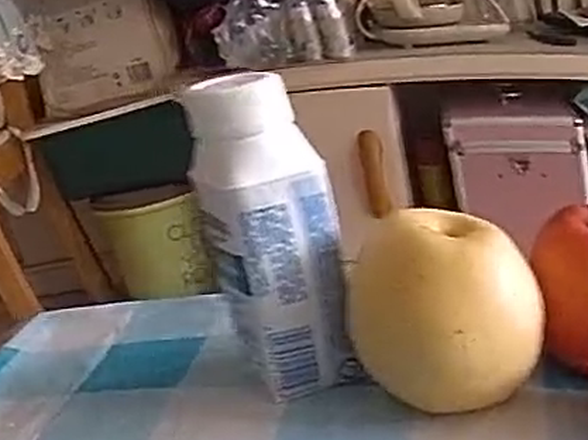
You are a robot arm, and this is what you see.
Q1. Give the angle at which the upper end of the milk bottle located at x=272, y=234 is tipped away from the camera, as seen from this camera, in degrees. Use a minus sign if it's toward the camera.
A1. -13

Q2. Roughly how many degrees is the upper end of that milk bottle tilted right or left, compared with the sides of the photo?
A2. 14° left.

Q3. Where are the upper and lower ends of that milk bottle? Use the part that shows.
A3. x=226, y=74 and x=308, y=398

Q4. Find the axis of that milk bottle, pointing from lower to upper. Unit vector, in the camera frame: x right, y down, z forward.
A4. x=-0.19, y=-0.96, z=-0.21

